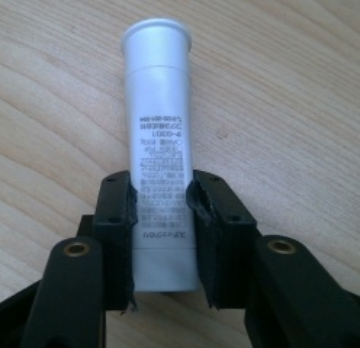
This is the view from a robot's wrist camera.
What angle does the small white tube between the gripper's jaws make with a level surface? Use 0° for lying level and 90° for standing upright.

4°

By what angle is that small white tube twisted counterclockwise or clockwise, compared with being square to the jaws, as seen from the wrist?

CCW by 2°

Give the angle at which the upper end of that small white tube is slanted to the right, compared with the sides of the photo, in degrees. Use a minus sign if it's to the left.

-2

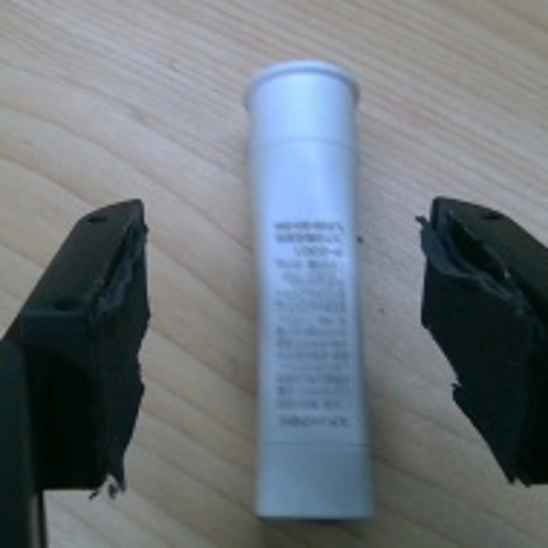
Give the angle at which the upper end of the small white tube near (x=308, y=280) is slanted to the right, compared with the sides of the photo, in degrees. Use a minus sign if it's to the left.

-1

